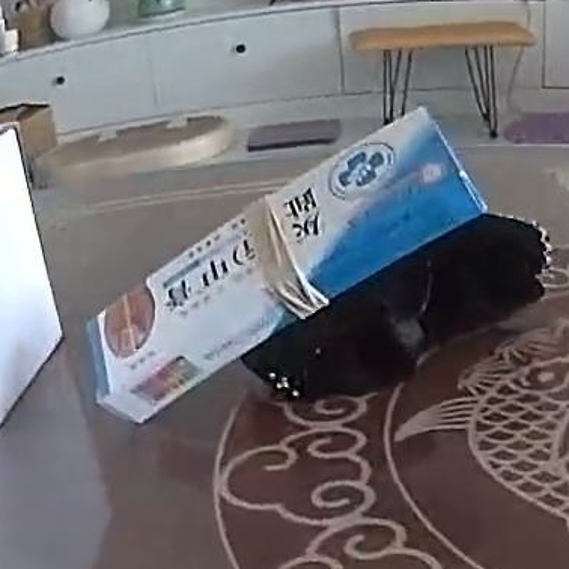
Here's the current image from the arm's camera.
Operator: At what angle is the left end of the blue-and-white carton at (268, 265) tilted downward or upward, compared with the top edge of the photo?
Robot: 33 degrees downward.
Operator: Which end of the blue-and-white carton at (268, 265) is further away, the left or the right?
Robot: The left end.
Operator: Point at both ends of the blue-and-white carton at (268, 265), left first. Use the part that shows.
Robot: (91, 391) and (455, 153)
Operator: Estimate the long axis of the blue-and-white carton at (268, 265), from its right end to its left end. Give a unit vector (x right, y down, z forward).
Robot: (-0.82, 0.53, 0.21)
